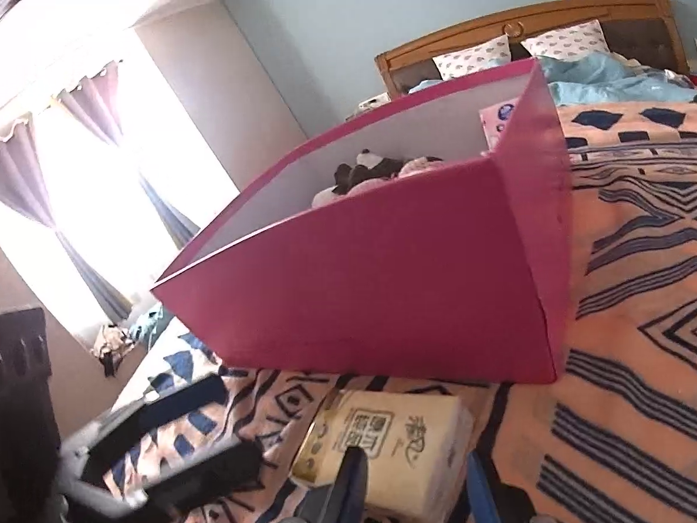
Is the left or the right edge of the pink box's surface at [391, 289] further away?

Left

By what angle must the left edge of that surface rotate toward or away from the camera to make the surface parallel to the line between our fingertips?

Turn it 19° toward the camera

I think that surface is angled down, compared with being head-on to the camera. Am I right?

Yes

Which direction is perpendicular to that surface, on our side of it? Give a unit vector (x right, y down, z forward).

x=-0.44, y=0.65, z=-0.63

